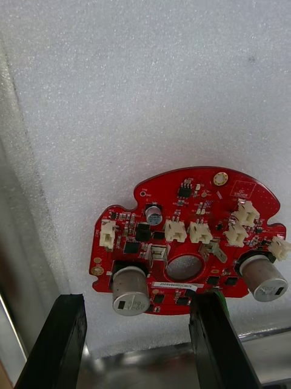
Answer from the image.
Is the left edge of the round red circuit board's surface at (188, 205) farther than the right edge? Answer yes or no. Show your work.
Normal (right, down, forward): (0.12, 0.51, -0.85)
Result: no

